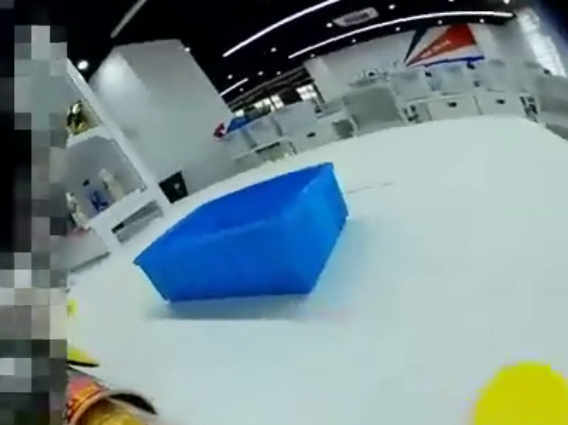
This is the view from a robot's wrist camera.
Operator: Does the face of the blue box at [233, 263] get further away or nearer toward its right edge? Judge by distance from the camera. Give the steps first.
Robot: Normal (right, down, forward): [-0.33, 0.50, -0.80]
Result: Nearer
